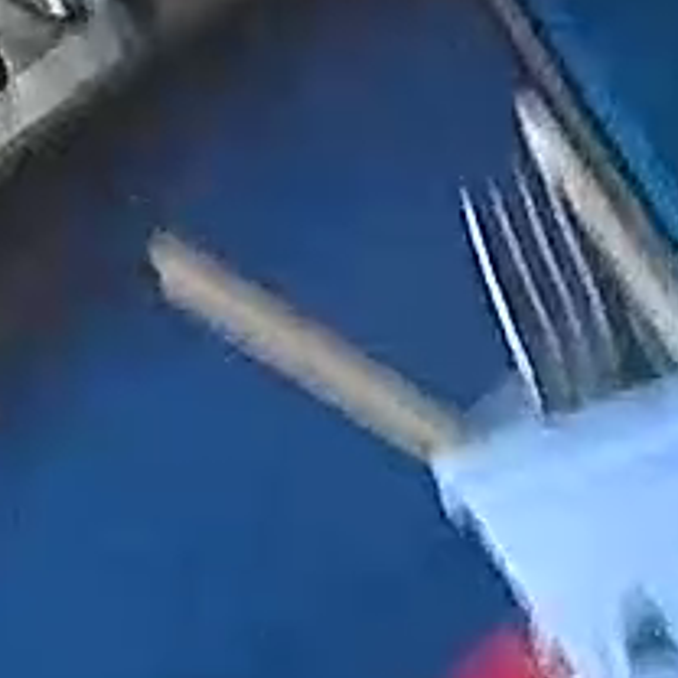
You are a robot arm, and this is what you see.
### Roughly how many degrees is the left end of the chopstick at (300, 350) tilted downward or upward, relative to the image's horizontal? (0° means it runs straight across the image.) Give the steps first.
Ends: left (145, 252); right (456, 448)
Result: 32 degrees upward

